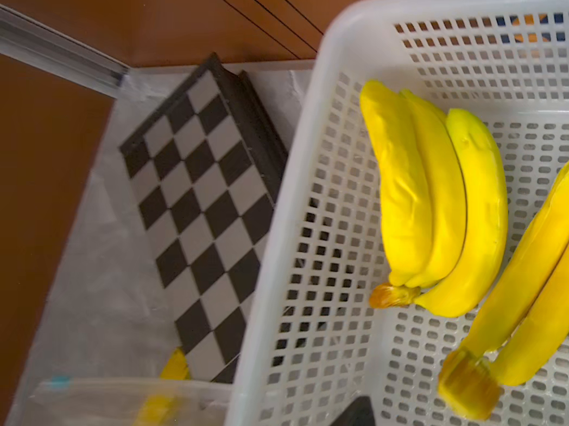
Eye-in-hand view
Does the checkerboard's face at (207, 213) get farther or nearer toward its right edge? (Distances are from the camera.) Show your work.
Normal (right, down, forward): x=-0.72, y=-0.21, z=-0.66
Result: nearer

